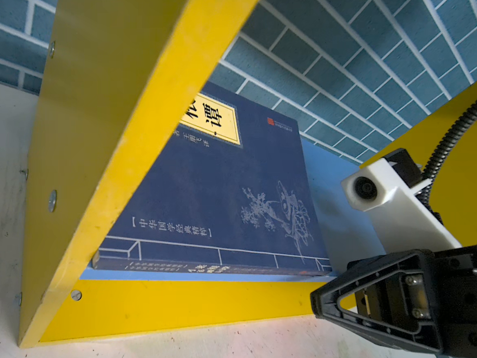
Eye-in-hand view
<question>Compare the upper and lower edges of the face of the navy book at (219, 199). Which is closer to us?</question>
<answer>Lower</answer>
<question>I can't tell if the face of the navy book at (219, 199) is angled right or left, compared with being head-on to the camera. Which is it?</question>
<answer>Right</answer>
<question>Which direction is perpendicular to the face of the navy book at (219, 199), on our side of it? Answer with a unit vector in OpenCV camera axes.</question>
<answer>(0.68, -0.45, -0.58)</answer>
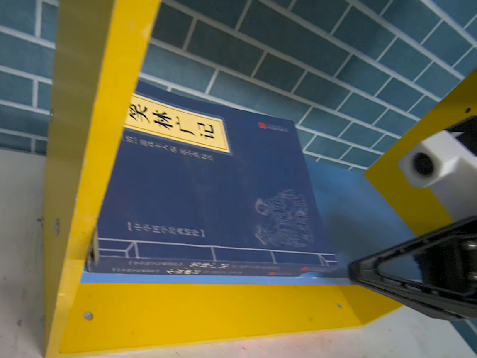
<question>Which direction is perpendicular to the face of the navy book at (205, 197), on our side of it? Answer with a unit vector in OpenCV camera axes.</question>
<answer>(0.58, -0.58, -0.58)</answer>
